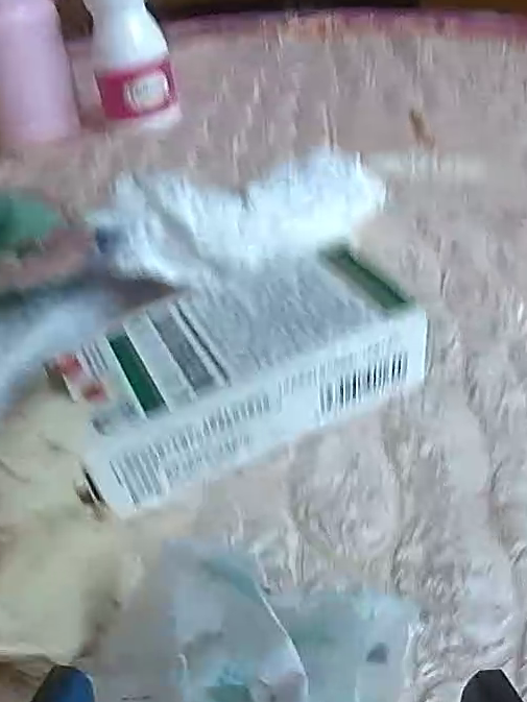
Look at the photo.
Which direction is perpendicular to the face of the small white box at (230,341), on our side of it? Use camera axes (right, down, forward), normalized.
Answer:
(-0.12, -0.74, -0.66)
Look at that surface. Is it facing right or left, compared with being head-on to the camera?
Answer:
Left.
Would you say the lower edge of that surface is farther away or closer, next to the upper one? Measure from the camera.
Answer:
Closer.
